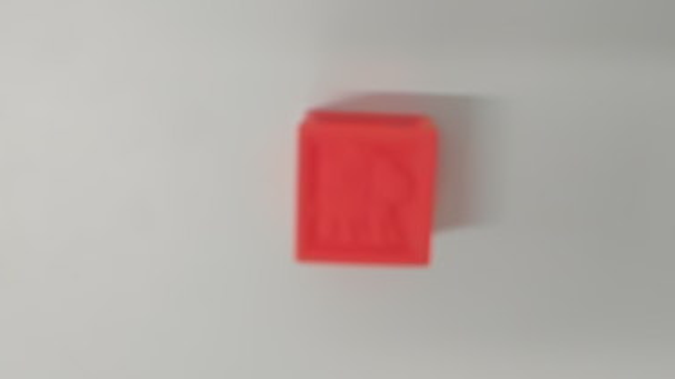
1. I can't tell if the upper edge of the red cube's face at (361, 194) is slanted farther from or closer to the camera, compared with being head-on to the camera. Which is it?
Closer.
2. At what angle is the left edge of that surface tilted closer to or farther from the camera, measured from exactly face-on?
5 degrees closer.
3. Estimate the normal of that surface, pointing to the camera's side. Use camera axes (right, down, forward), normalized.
x=0.07, y=0.14, z=-0.99
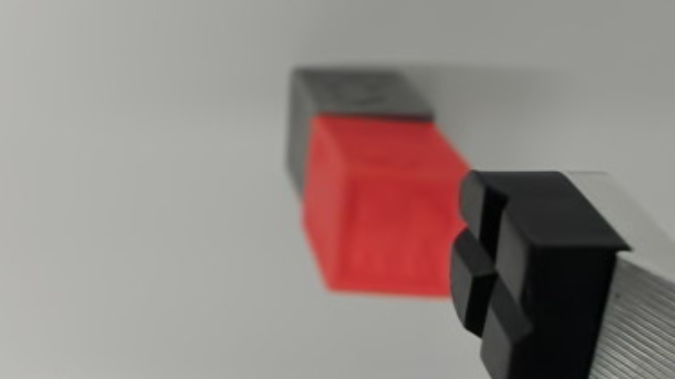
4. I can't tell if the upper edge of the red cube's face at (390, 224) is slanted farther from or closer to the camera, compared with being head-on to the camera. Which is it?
Closer.
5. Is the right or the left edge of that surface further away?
Right.
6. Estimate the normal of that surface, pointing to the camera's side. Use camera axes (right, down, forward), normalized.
x=0.22, y=0.44, z=-0.87
